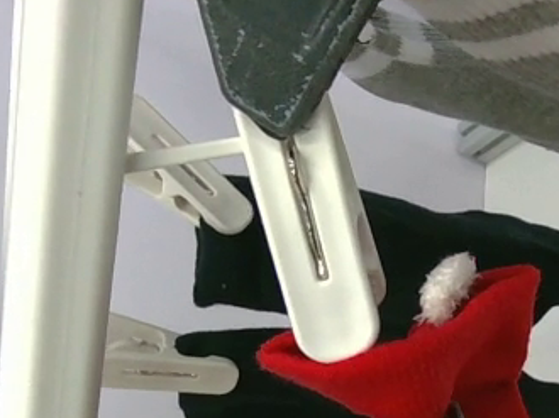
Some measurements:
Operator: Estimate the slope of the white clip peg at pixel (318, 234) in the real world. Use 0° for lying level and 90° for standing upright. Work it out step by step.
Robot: Ends: upper (293, 101); lower (343, 359)
Axis, lower to upper (right, down, forward): x=-0.19, y=-0.98, z=-0.10
Up: x=-0.91, y=-0.25, z=-0.32
Result: 27°
